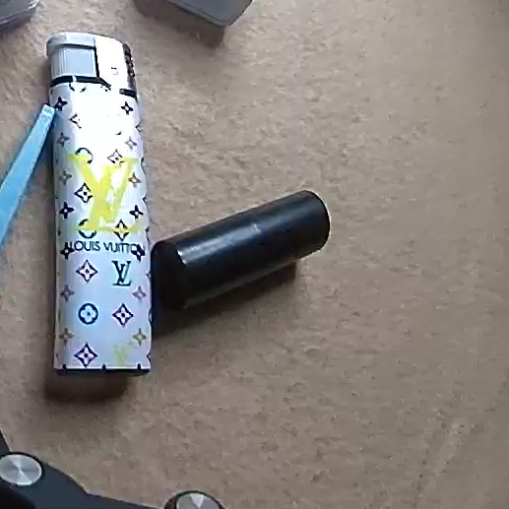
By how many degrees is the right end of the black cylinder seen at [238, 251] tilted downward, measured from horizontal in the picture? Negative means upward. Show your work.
Ends: right [327, 210]; left [146, 288]
Result: -23
